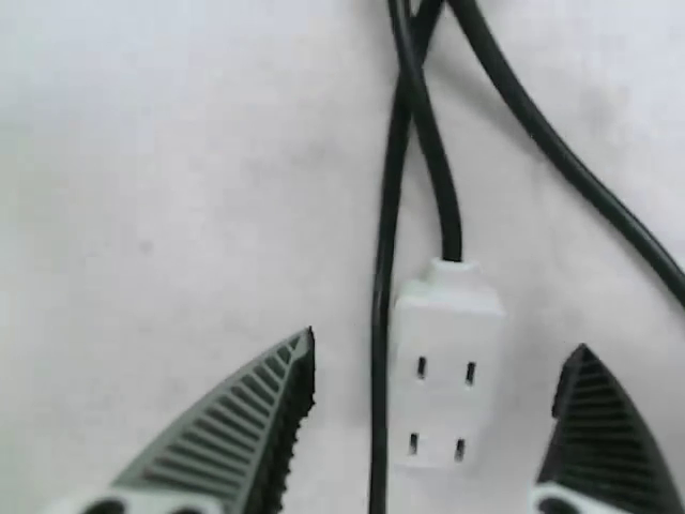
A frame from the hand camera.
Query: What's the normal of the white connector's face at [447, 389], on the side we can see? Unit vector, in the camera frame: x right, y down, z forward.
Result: (-0.11, 0.33, -0.94)
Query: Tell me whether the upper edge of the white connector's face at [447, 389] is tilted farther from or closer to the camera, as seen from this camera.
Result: Closer to the camera.
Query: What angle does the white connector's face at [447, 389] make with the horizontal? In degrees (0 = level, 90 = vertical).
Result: 4 degrees.
